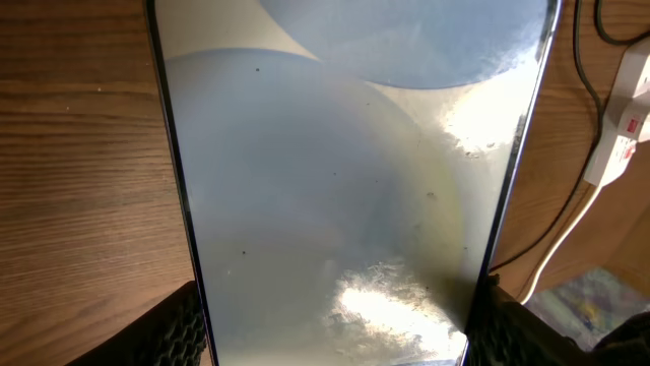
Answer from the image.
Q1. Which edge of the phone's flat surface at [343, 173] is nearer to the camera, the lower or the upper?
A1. the upper edge

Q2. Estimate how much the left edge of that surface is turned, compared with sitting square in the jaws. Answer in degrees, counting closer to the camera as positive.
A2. -1

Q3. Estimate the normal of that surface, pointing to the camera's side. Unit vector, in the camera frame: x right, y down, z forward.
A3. x=-0.03, y=0.39, z=-0.92

